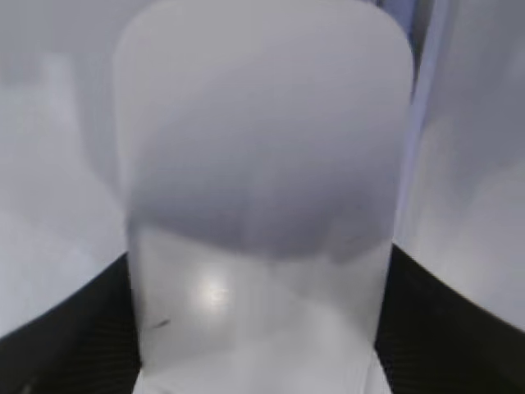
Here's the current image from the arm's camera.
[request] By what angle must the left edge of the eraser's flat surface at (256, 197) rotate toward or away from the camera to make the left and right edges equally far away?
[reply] turn it away from the camera by 2°
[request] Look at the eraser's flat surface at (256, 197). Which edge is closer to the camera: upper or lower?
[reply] the upper edge
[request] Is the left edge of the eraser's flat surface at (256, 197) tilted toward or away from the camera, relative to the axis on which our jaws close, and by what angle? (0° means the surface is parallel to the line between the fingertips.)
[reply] toward the camera by 1°
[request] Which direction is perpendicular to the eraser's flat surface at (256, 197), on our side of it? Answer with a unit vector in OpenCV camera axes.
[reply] x=0.04, y=0.36, z=-0.93
